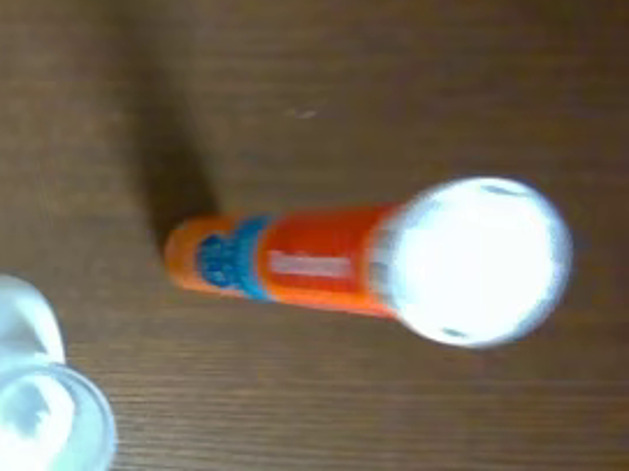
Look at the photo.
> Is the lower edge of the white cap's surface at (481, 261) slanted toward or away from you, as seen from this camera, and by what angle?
away by 3°
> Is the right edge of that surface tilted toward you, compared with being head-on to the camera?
no
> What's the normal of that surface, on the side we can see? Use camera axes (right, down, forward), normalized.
x=0.52, y=0.00, z=-0.86
